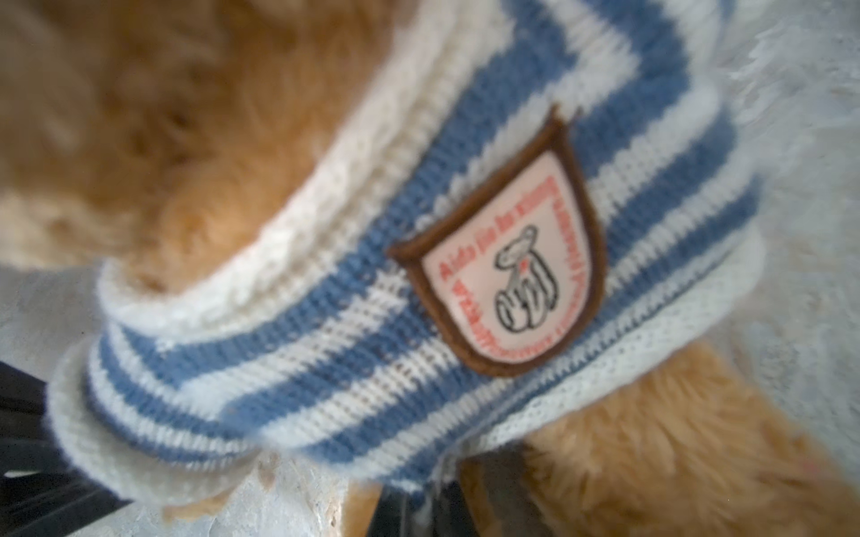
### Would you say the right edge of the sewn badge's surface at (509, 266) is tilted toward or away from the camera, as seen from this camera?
Away.

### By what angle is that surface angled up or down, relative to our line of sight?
19° down.

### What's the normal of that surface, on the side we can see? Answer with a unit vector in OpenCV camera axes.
(0.22, 0.29, -0.93)

